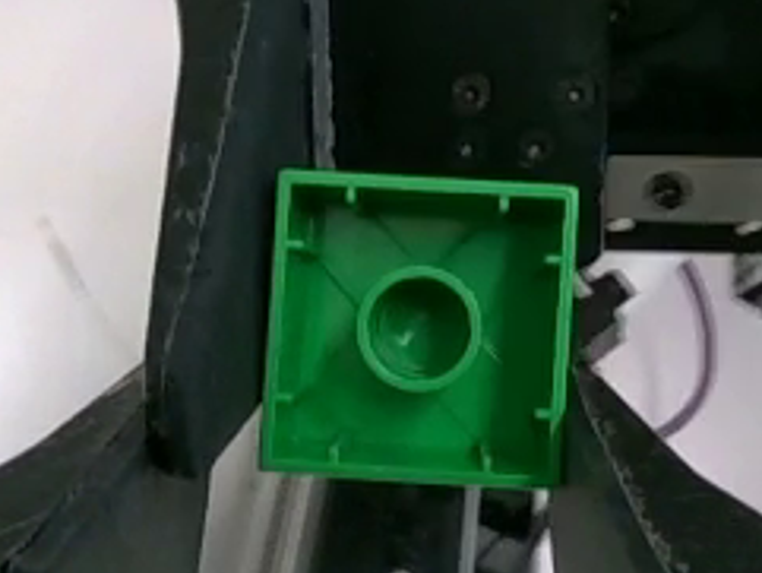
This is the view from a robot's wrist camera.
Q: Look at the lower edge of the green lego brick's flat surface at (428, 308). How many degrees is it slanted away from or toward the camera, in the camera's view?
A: toward the camera by 2°
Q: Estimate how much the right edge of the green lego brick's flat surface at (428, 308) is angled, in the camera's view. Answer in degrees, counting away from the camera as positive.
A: -5
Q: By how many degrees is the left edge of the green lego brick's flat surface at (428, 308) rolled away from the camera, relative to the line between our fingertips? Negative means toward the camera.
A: 5
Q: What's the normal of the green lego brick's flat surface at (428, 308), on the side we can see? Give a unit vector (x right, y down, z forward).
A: x=-0.13, y=-0.05, z=-0.99
